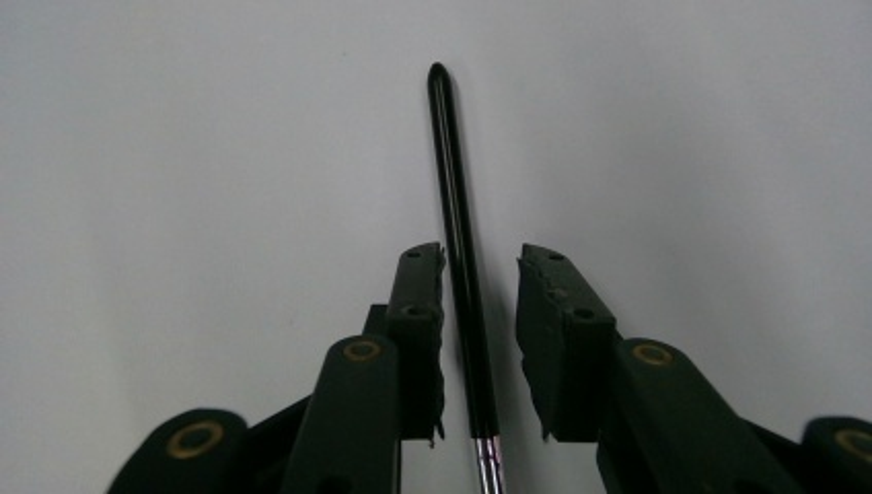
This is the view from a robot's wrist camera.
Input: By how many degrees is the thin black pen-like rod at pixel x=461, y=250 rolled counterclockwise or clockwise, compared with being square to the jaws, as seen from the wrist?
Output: 8 degrees counterclockwise
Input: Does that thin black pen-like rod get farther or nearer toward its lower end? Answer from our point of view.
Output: Nearer
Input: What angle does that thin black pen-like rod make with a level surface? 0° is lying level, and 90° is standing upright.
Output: 0 degrees
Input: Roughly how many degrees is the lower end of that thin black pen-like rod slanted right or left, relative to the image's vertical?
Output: 8 degrees right
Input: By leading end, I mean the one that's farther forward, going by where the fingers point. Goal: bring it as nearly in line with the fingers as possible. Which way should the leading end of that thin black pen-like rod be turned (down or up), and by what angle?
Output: Turn it 62 degrees down
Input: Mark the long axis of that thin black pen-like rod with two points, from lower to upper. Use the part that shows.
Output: x=486, y=438 and x=435, y=64
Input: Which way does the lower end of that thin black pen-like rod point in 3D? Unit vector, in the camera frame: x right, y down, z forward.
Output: x=0.12, y=0.98, z=-0.17
